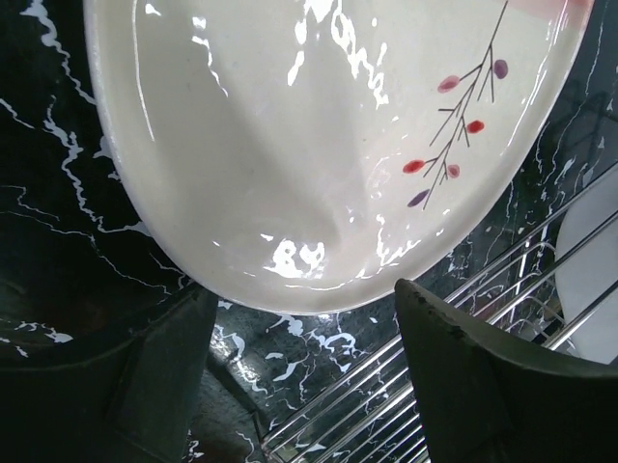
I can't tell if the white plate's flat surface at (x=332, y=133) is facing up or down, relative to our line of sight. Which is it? down
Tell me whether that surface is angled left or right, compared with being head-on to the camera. right
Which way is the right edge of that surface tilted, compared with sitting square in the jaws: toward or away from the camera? away from the camera
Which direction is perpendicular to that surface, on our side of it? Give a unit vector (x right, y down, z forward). x=0.53, y=0.49, z=-0.69
